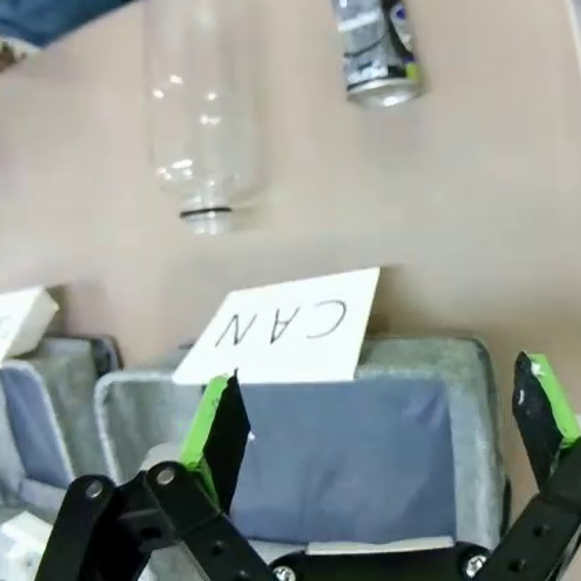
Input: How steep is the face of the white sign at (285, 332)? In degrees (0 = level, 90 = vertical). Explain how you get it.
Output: Normal (right, down, forward): [-0.37, -0.81, -0.45]
Up: [-0.39, 0.09, -0.92]
Result: 62°
